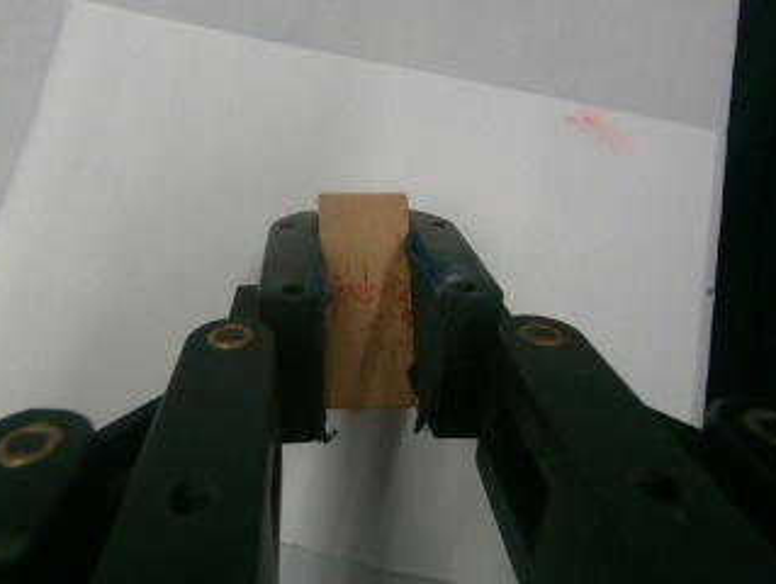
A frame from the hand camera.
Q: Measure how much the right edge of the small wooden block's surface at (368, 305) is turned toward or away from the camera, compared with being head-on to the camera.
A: away by 3 degrees
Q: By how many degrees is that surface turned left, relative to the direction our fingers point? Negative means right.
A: 1
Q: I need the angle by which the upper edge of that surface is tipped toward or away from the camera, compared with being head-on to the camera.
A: away by 5 degrees
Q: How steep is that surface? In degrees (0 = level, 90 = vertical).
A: 3 degrees
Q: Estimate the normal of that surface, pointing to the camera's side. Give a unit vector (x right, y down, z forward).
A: (0.10, -0.11, -0.99)
